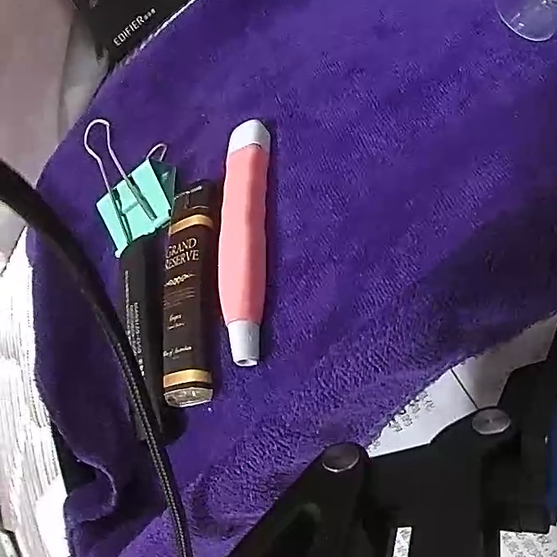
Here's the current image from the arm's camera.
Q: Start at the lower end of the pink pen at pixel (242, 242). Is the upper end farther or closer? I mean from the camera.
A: farther
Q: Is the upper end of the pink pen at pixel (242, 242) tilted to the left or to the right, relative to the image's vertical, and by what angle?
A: 1 degree to the right
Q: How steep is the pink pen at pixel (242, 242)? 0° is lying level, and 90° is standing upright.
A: 1 degree
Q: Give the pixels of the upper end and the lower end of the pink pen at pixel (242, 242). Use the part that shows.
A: (253, 119) and (247, 366)
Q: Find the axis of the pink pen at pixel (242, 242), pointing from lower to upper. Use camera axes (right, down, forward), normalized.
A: x=-0.02, y=-0.91, z=0.41
